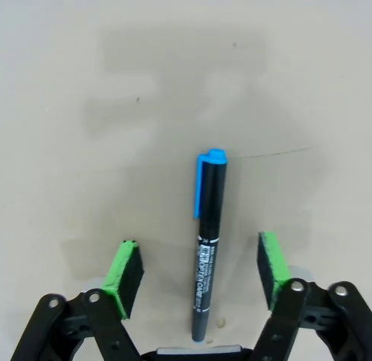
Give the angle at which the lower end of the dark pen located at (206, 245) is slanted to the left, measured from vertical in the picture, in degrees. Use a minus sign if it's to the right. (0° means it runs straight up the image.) 5
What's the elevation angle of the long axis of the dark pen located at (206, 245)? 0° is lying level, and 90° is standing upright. 0°.
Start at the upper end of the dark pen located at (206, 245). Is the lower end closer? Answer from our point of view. Nope.
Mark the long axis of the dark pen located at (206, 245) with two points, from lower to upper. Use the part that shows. (198, 341) and (213, 149)
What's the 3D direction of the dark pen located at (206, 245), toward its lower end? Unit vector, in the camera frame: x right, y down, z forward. (-0.03, 0.94, 0.35)
